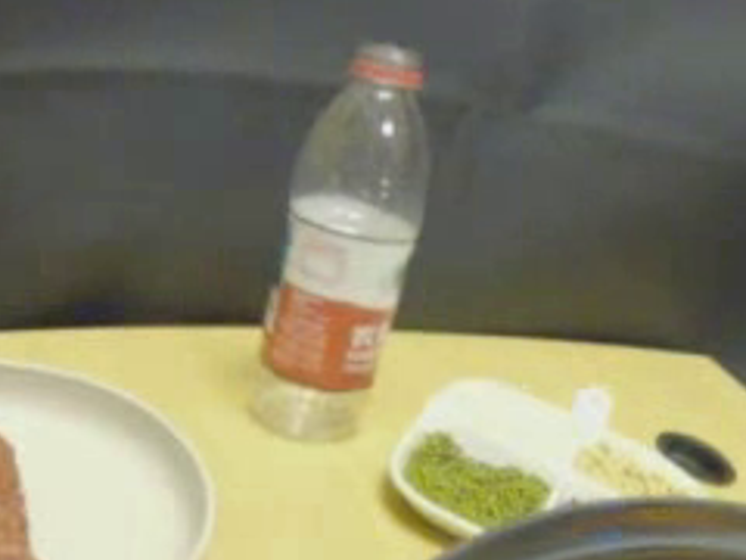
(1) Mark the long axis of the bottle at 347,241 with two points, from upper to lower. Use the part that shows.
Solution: 390,45 and 296,439
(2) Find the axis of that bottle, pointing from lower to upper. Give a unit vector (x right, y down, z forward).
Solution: (0.24, -0.95, -0.22)
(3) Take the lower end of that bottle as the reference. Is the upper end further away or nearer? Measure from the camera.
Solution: Nearer.
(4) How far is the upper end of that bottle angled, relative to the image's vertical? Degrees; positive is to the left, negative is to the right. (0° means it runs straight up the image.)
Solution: -13
